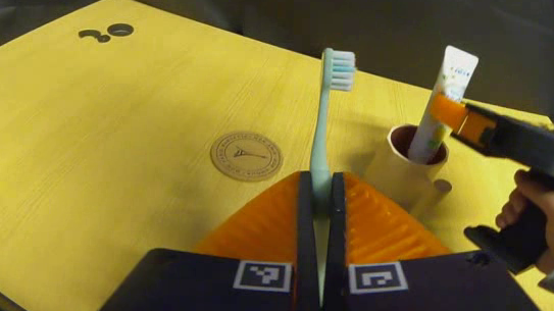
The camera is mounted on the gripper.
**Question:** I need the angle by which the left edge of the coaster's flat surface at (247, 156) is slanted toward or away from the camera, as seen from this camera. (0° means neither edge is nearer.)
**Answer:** 11 degrees toward

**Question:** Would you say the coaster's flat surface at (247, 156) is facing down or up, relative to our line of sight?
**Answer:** up

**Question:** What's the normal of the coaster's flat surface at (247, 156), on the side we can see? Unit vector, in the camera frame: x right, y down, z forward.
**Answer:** x=0.20, y=-0.63, z=-0.75

